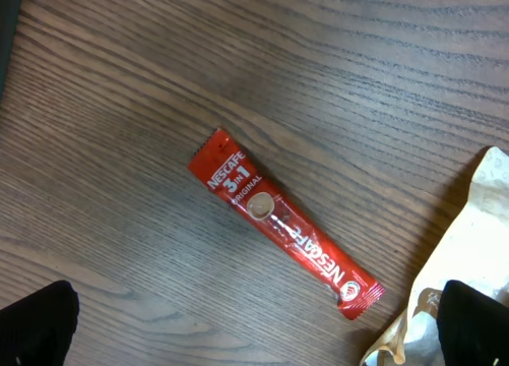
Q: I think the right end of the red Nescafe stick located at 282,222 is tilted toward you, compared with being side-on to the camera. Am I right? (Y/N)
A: N
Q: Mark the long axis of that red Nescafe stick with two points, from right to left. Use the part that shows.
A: 372,304 and 200,147
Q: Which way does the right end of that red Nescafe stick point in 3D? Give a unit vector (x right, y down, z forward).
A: [0.73, 0.67, 0.12]
